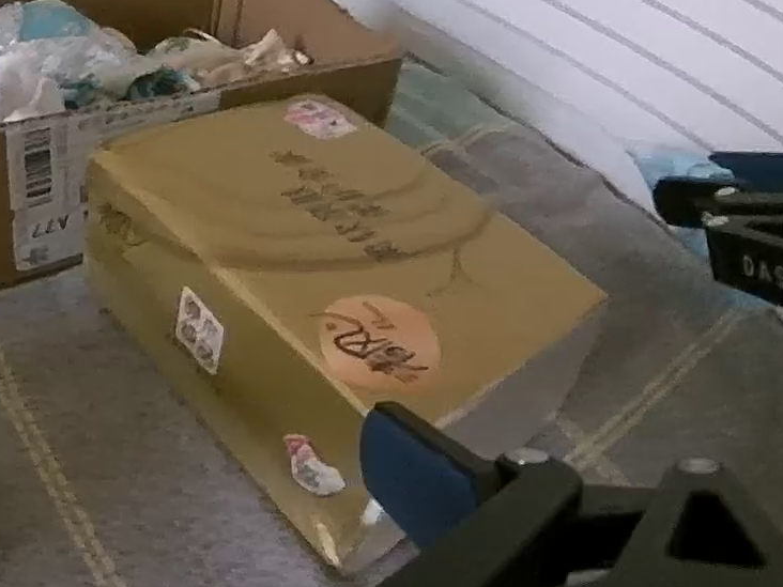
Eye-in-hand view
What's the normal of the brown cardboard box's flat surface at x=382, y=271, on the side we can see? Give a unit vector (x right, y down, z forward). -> [0.27, -0.73, -0.63]
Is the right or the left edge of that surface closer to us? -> Left
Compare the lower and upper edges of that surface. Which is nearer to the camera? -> Lower
